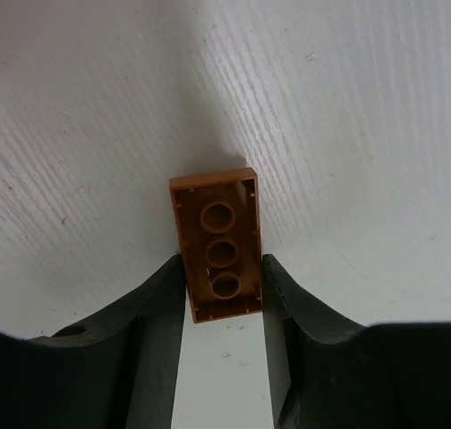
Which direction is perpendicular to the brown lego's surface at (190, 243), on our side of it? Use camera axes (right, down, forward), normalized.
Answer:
[0.12, 0.38, -0.92]
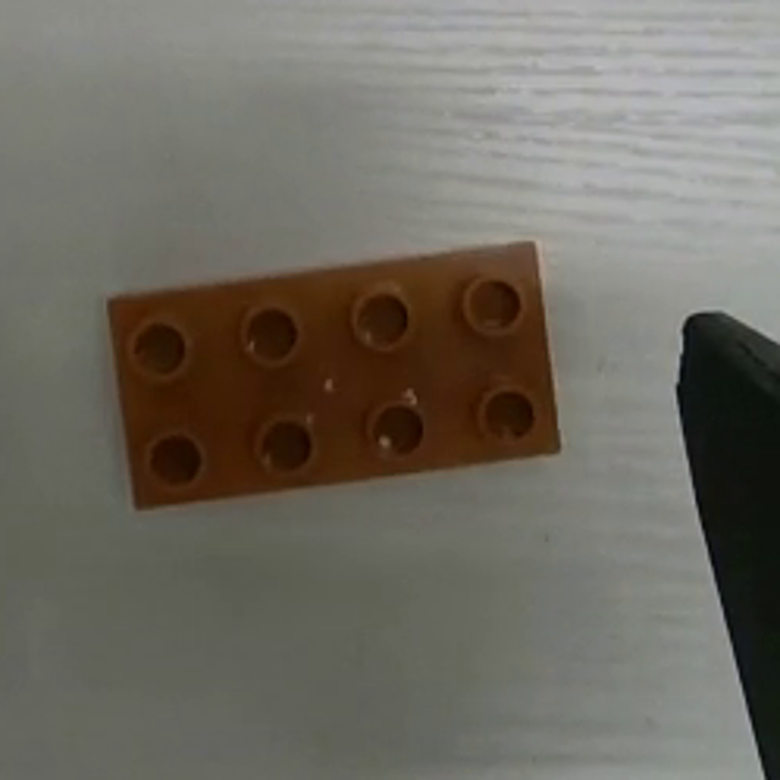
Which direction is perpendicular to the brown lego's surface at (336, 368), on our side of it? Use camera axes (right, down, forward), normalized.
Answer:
[-0.01, 0.13, -0.99]
